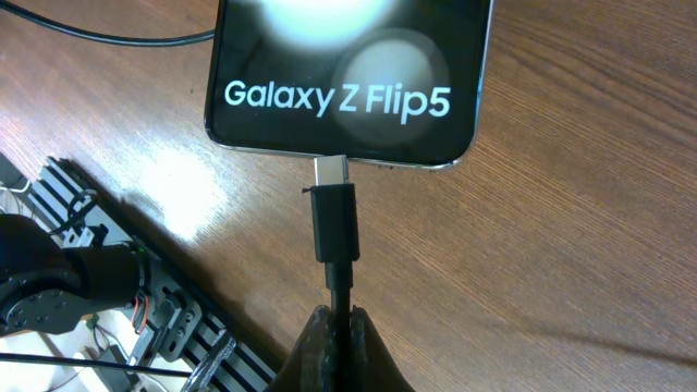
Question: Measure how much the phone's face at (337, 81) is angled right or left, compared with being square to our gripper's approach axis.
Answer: 12° left

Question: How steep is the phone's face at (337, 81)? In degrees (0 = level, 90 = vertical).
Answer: 9°

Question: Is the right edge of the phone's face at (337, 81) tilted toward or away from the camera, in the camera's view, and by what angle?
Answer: 14° toward

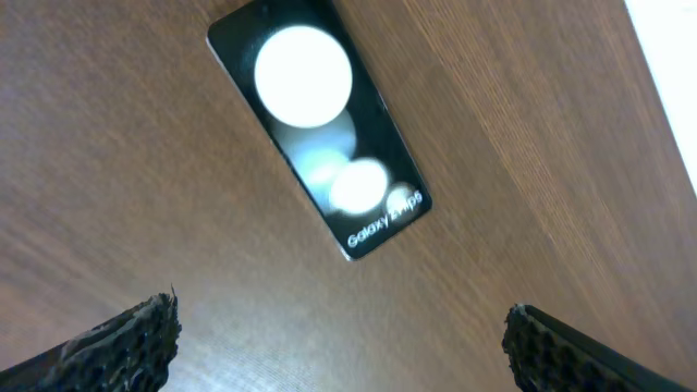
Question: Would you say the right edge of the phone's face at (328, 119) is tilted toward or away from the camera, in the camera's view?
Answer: away

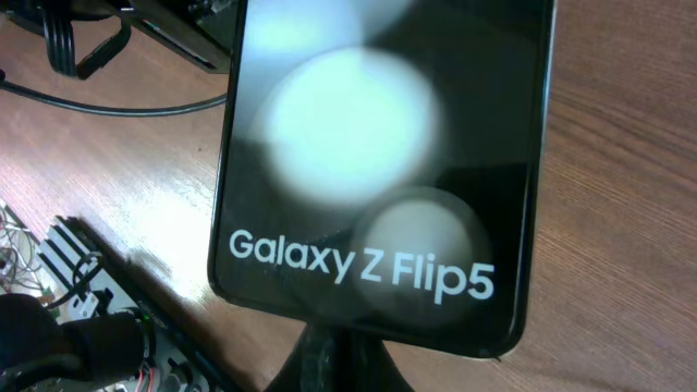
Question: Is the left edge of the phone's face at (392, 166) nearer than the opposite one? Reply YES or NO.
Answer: NO

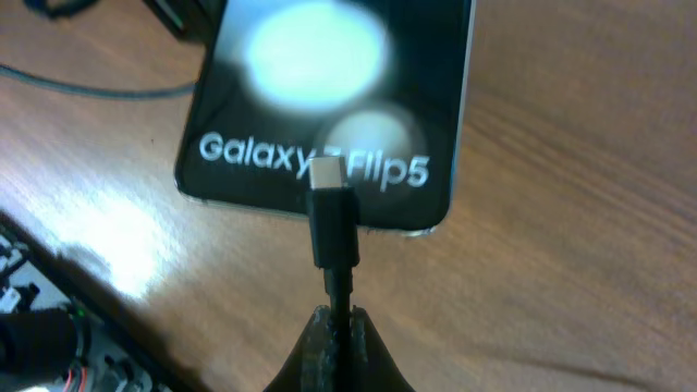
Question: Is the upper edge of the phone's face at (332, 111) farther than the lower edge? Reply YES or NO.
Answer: YES

